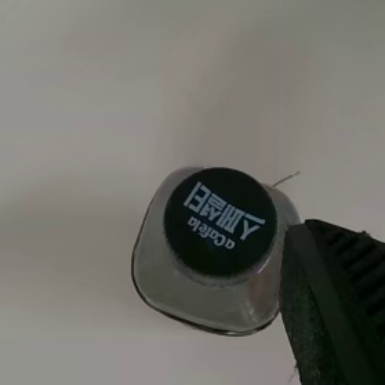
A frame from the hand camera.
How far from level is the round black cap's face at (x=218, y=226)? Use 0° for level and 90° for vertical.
1 deg
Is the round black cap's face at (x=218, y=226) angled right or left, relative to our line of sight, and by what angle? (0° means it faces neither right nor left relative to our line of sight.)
3 deg right
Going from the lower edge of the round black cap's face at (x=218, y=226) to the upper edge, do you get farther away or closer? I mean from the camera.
Farther away
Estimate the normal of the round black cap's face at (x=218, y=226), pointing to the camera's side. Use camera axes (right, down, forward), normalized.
(0.00, -0.25, -0.97)
